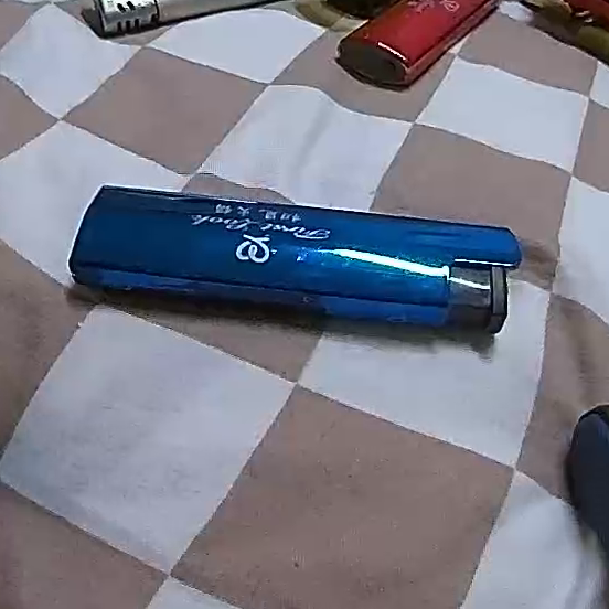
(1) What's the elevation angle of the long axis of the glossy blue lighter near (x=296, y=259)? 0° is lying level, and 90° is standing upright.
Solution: 0 deg
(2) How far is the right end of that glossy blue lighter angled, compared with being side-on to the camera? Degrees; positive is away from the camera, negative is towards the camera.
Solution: -4
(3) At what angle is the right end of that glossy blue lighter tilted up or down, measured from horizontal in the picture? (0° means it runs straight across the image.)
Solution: 7 deg down
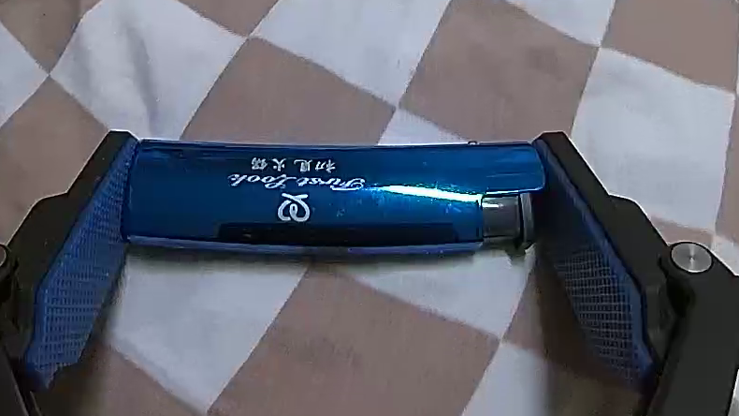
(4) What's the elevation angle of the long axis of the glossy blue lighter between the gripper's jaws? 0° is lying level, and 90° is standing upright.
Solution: 2 deg
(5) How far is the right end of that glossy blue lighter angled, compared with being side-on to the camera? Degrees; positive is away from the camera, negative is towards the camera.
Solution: 0
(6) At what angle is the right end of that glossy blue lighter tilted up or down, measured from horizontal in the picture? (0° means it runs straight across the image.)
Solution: 0 deg
